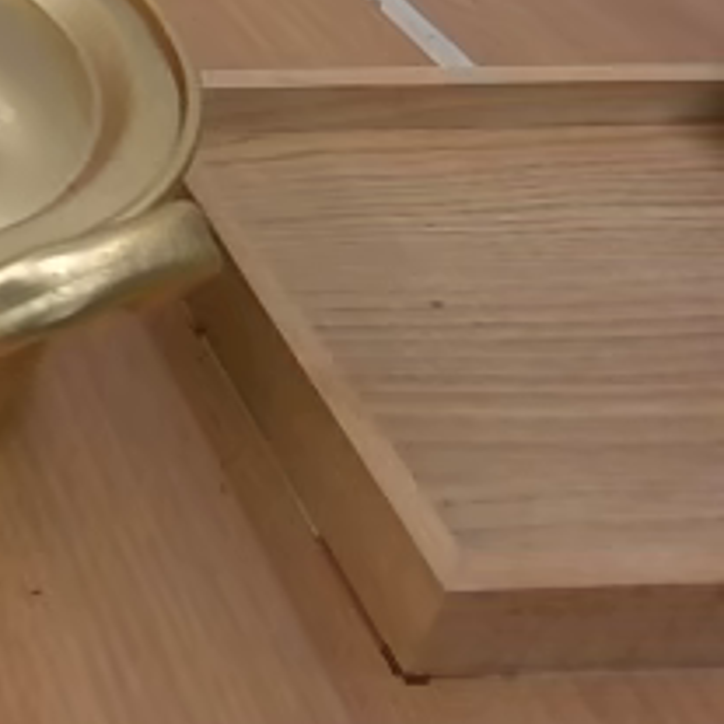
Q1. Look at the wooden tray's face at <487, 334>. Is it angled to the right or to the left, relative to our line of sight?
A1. To the right.

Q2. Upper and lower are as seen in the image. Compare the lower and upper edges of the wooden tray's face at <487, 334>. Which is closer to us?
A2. The lower edge.

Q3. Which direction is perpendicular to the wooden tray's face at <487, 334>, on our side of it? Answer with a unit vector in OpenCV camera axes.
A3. x=0.31, y=-0.71, z=-0.63

